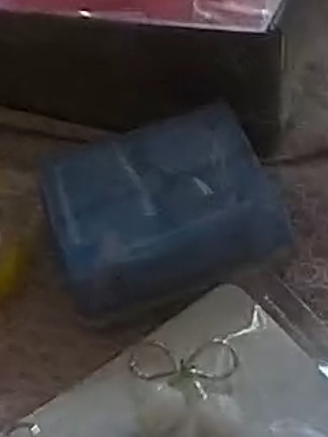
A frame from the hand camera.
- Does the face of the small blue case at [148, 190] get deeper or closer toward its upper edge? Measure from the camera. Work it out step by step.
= Normal (right, down, forward): x=-0.13, y=-0.47, z=-0.87
Result: Deeper.
